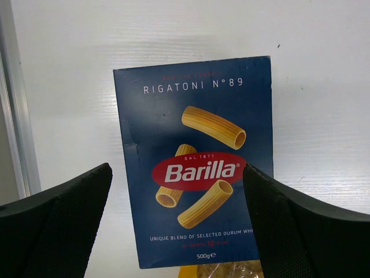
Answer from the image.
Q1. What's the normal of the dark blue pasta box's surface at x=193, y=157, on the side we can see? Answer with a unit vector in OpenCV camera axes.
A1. (0.00, 0.13, -0.99)

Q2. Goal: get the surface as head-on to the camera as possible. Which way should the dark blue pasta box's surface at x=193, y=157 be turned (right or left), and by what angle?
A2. Turn it left by 2°.

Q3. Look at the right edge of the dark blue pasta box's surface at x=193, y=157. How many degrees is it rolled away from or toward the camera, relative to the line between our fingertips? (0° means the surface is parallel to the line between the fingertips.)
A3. 0°.

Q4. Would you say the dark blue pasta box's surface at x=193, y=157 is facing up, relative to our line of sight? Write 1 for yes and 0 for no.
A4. 0

